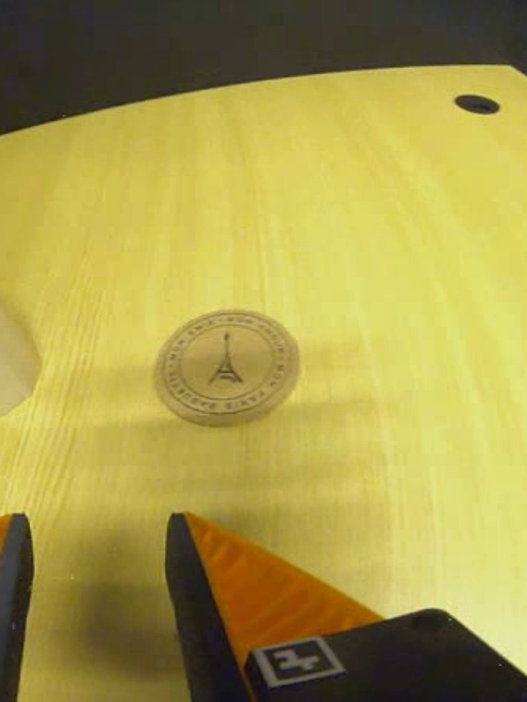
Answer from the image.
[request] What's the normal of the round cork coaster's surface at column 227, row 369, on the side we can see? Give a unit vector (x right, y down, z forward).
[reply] x=-0.11, y=-0.60, z=-0.79
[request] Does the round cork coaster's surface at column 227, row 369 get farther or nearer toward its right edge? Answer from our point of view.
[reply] Nearer.
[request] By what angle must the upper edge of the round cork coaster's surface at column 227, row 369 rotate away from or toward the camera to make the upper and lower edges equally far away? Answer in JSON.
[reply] {"turn": "toward", "degrees": 35}
